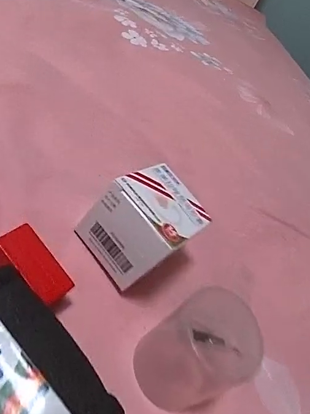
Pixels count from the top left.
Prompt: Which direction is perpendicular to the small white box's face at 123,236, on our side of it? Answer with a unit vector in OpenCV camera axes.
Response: x=-0.49, y=0.25, z=-0.84

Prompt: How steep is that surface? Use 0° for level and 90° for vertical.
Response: 84 degrees

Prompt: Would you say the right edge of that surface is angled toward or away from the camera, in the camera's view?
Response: Toward

